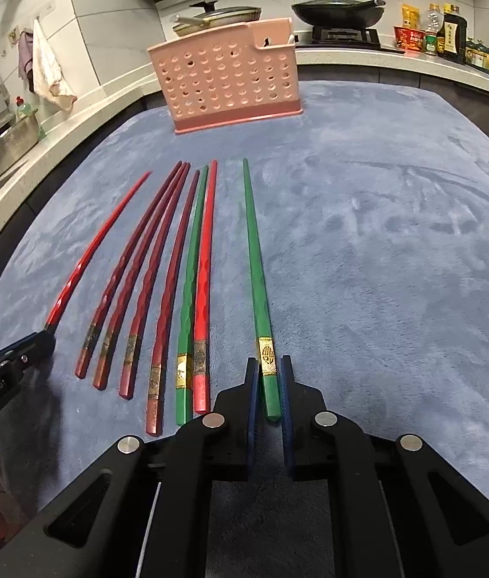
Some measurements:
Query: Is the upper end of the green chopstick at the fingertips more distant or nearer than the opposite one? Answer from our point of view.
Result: more distant
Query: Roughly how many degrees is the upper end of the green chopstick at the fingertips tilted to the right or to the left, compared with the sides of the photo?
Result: left by 6°
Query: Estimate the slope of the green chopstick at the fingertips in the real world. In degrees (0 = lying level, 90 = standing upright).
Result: 2°
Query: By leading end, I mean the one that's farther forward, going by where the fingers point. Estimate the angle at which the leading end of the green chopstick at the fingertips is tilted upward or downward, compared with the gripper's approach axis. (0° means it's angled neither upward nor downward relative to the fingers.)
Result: up by 40°
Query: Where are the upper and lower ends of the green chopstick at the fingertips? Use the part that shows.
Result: x=245, y=158 and x=274, y=421
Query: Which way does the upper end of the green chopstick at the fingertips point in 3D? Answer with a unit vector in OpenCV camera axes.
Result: (-0.06, -0.79, 0.62)
